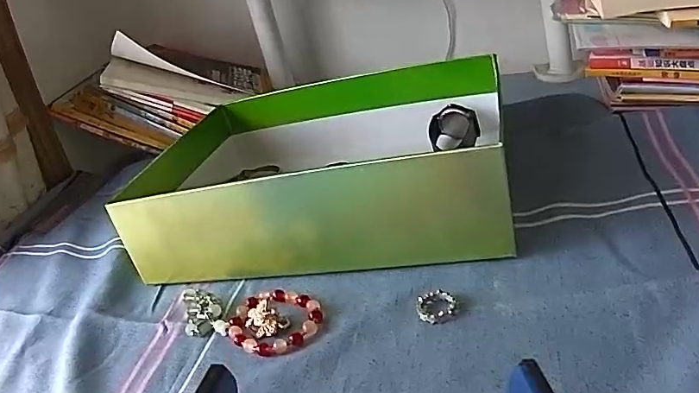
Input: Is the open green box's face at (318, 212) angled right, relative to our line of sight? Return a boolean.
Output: false
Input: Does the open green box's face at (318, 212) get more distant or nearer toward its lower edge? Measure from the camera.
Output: more distant
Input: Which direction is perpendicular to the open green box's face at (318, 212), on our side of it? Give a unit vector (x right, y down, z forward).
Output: x=-0.22, y=0.49, z=-0.84
